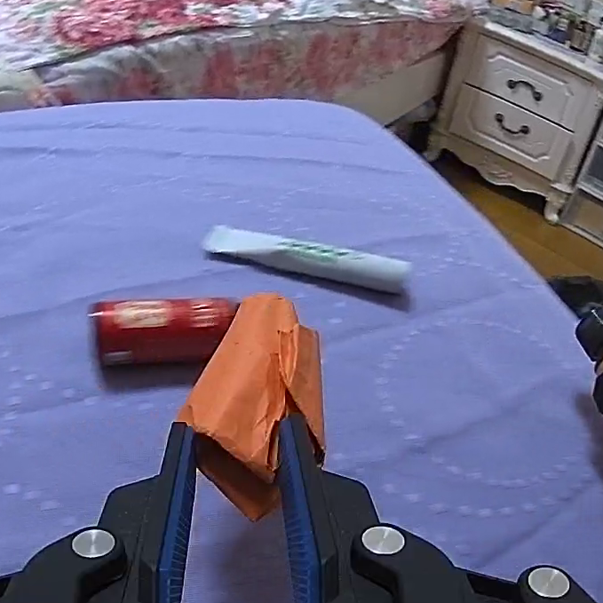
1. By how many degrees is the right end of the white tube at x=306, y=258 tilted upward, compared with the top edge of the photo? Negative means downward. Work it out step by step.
Ends: right x=409, y=281; left x=203, y=237
Result: -12
